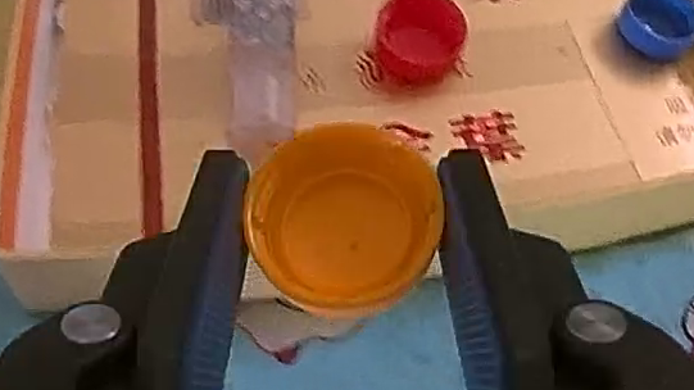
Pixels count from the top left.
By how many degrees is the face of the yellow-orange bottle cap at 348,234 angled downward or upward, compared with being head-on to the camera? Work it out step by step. Normal (right, down, forward): (-0.04, -0.18, -0.98)
Result: 8° upward
